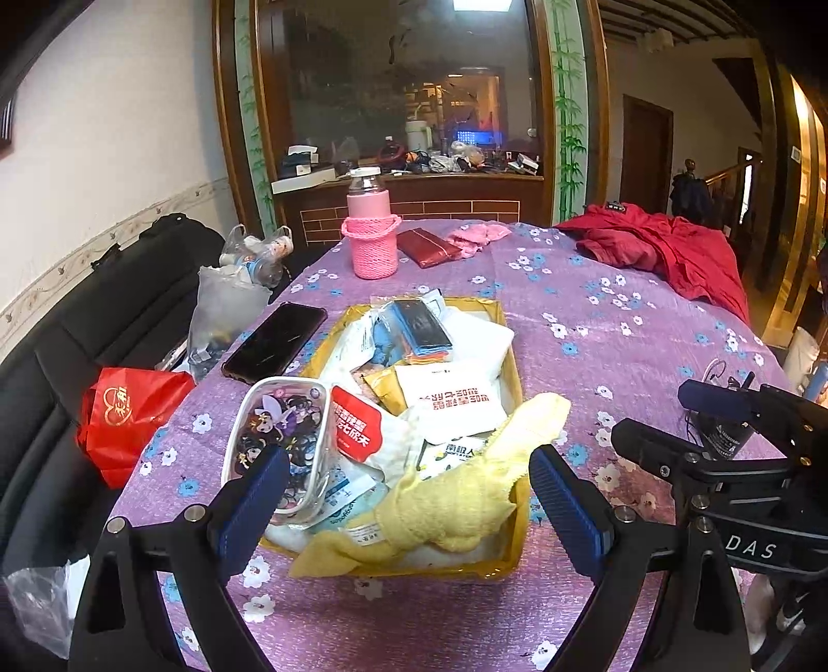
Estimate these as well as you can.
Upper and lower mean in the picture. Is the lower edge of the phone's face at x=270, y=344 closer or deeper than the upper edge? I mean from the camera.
Closer
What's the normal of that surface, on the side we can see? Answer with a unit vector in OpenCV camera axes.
[0.08, -0.79, -0.61]
